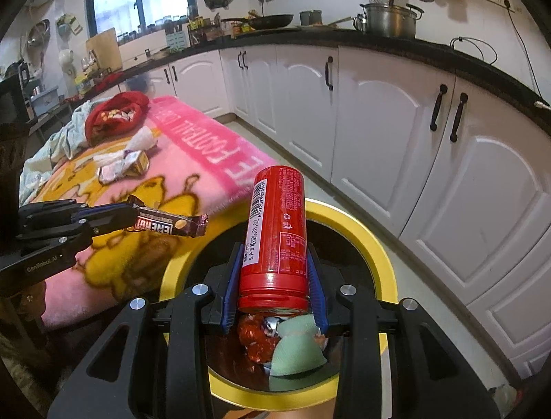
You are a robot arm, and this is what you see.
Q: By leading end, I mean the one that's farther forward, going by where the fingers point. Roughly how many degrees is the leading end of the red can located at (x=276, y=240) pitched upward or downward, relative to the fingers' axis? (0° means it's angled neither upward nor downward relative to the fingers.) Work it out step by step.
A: Ends: upper (x=280, y=165); lower (x=271, y=315)
Axis, lower to upper (right, down, forward): x=0.05, y=-0.80, z=0.60
Fingers: x=-0.01, y=-0.31, z=0.95
Result: 35 degrees upward
